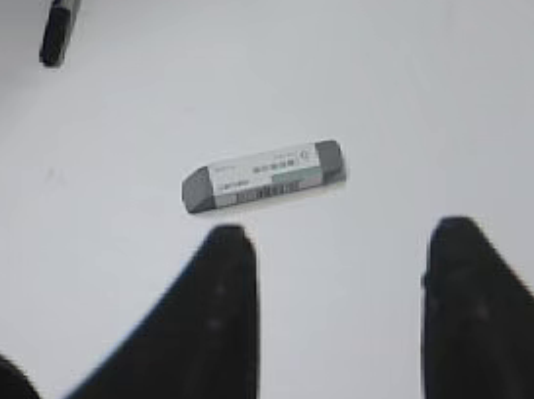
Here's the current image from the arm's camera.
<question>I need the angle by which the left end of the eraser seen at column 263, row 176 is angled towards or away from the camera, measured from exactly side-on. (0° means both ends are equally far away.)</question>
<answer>Towards the camera by 5°</answer>
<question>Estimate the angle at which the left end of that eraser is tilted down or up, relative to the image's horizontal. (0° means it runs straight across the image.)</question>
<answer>Down by 11°</answer>
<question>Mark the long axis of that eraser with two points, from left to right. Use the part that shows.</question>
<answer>column 181, row 192 and column 344, row 160</answer>
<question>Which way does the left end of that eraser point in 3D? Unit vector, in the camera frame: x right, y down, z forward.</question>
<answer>[-0.98, 0.19, -0.09]</answer>
